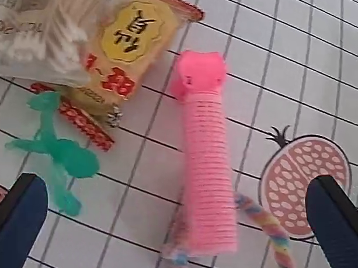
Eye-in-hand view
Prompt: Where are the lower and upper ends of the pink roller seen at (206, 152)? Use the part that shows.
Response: (212, 254) and (197, 49)

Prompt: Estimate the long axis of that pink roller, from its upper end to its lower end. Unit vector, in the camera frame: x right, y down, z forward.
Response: x=0.04, y=0.92, z=-0.38

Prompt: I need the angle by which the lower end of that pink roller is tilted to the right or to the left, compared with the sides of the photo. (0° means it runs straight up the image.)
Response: 4 degrees right

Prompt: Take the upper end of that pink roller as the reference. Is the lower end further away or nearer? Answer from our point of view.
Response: nearer

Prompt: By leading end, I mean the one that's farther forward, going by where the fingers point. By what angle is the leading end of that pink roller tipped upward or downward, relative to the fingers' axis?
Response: 44 degrees up

